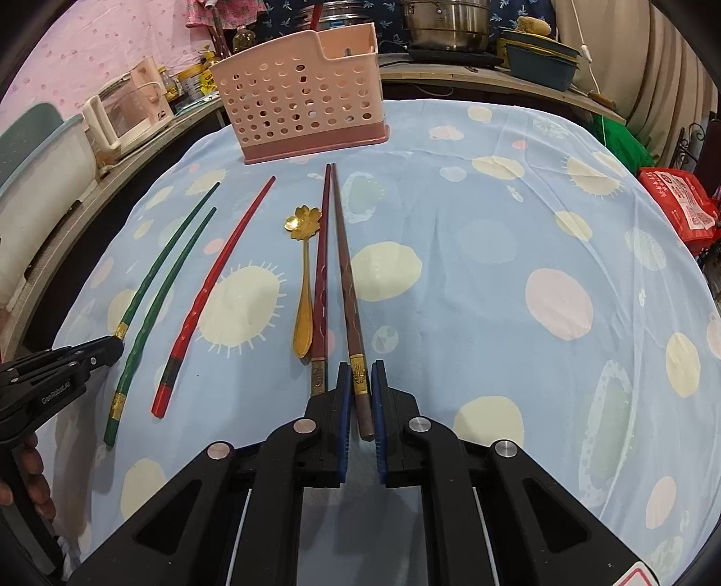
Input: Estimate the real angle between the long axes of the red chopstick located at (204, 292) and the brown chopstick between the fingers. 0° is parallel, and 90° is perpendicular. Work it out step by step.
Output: Ends: lower (156, 417); upper (274, 176)
Axis, upper to lower (right, down, forward): x=-0.13, y=0.80, z=-0.59
Other ends: upper (333, 163); lower (369, 441)
Other axis, lower to upper: x=-0.12, y=-0.76, z=0.63
Result: 15 deg
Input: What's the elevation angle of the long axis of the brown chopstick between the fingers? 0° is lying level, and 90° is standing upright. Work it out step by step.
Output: Ends: upper (333, 163); lower (369, 441)
Axis, lower to upper (right, down, forward): x=-0.12, y=-0.76, z=0.63
Up: x=-0.16, y=-0.59, z=-0.79
Result: 1 deg
